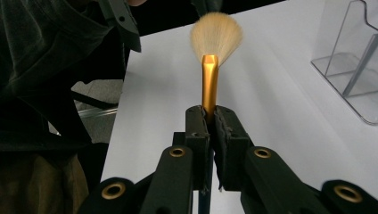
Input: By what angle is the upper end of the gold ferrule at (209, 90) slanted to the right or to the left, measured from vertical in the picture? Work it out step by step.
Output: Ends: upper (210, 55); lower (208, 123)
Result: to the right by 2°
